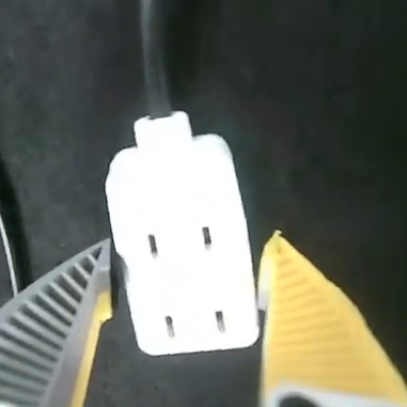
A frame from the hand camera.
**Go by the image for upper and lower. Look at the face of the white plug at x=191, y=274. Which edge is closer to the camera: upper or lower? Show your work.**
Normal (right, down, forward): x=0.06, y=0.36, z=-0.93
Result: upper

